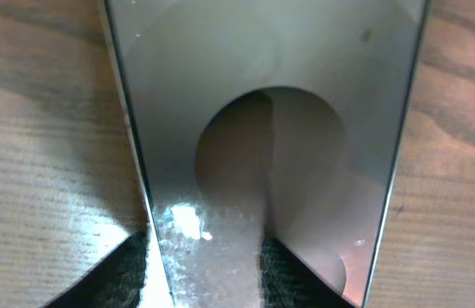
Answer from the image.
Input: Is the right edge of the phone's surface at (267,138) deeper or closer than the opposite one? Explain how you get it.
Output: Normal (right, down, forward): (0.18, 0.43, -0.88)
Result: Deeper.
